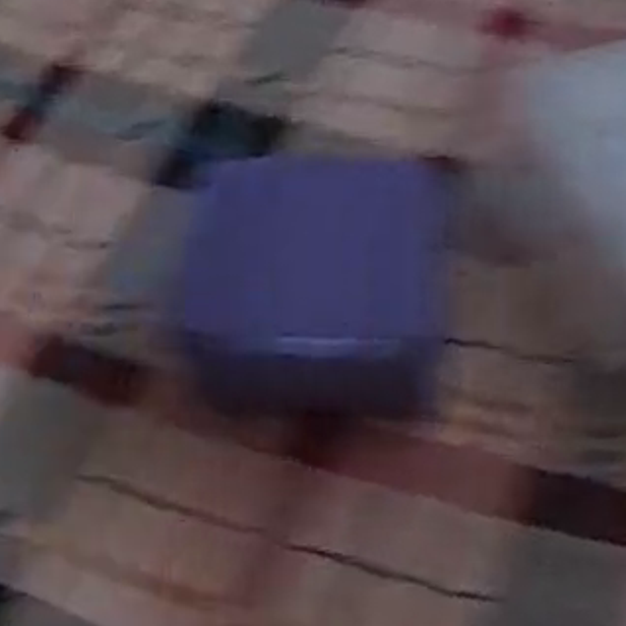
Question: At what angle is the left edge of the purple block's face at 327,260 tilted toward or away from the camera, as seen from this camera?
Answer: 8 degrees away from the camera

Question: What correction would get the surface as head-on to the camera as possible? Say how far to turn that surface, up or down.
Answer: Turn it 39 degrees down

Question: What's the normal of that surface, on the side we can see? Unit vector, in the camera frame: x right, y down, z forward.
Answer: x=-0.11, y=-0.59, z=-0.80

